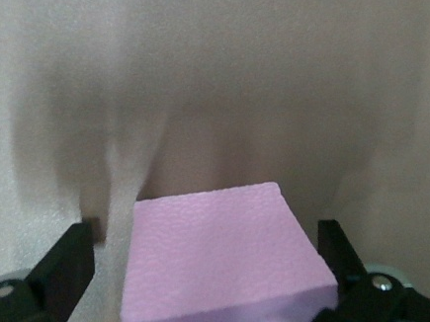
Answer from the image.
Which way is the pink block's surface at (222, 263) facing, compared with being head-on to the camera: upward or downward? Up
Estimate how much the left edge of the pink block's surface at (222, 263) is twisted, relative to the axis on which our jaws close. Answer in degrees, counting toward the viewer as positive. -1
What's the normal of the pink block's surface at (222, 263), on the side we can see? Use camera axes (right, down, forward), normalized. x=-0.05, y=-0.91, z=-0.42
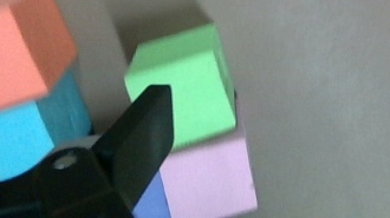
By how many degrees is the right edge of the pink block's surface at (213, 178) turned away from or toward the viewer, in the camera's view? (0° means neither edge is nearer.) Away by 3°
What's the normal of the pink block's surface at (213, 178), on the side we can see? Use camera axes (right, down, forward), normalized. x=0.00, y=0.51, z=-0.86
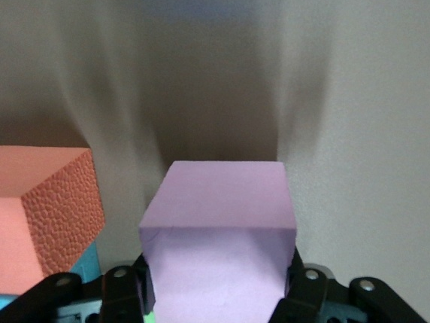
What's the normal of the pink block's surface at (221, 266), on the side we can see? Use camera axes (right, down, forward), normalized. x=-0.09, y=0.43, z=-0.90
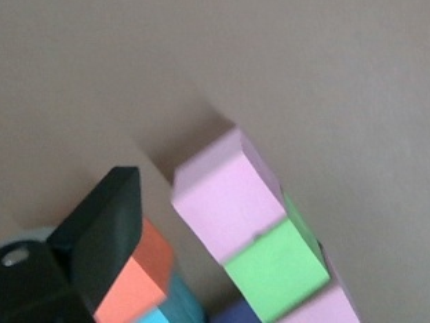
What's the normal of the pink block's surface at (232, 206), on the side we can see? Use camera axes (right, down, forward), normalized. x=0.03, y=0.35, z=-0.94
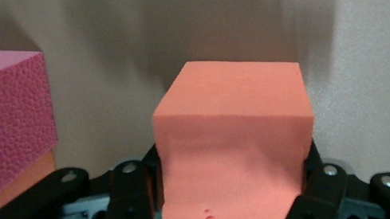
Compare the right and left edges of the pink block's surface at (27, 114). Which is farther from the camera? Right
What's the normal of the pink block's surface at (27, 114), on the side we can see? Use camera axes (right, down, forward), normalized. x=0.97, y=0.07, z=-0.23
